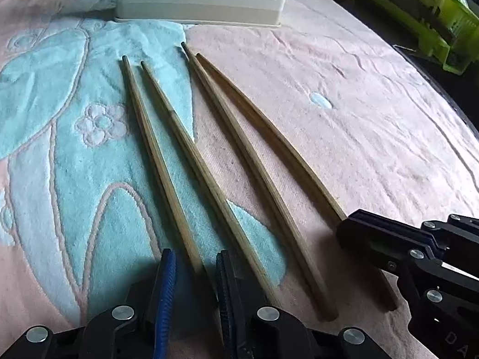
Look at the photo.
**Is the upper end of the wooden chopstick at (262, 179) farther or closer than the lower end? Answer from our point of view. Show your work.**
Ends: upper (180, 43); lower (332, 320)
Axis, lower to upper (right, down, forward): (-0.40, -0.79, 0.46)
Result: Farther.

